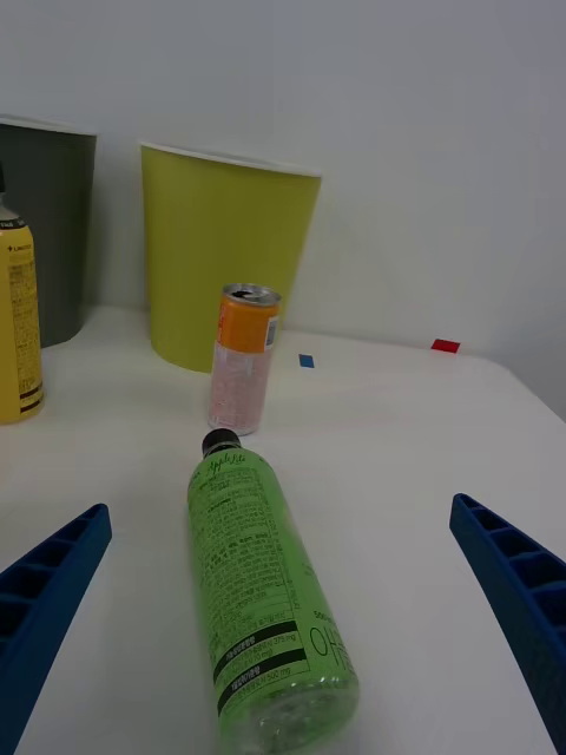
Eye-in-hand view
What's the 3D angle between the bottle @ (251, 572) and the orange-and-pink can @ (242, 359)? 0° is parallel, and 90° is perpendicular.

89°.

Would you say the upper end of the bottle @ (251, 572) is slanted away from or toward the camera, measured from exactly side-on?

Away.

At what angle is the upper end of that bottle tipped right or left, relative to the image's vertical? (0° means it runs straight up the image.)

12° left.

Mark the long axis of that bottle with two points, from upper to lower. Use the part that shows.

(220, 428) and (291, 752)

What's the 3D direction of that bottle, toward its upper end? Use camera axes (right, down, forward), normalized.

x=-0.24, y=-0.50, z=0.83

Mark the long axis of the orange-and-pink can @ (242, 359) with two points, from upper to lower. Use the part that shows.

(253, 284) and (232, 433)

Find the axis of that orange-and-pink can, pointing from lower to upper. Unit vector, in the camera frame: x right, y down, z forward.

x=0.17, y=-0.87, z=-0.46

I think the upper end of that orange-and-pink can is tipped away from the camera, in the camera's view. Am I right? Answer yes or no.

No.

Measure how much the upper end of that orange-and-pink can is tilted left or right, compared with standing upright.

0°.

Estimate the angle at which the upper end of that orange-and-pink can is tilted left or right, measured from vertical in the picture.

8° right.

